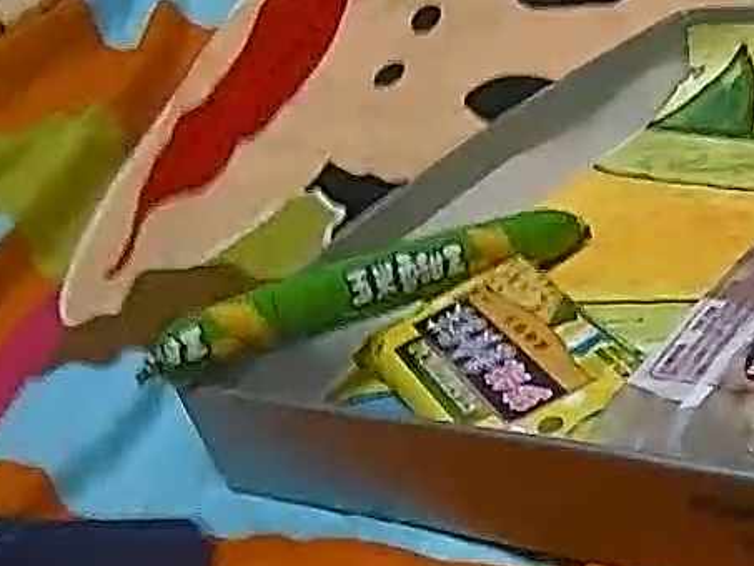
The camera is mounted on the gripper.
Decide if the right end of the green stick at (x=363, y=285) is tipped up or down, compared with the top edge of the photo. up
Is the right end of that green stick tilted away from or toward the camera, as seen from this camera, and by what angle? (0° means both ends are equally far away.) 28 deg away from the camera
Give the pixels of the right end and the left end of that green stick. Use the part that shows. (x=588, y=220) and (x=146, y=367)
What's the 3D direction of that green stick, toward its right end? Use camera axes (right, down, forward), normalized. x=0.85, y=-0.23, z=0.47
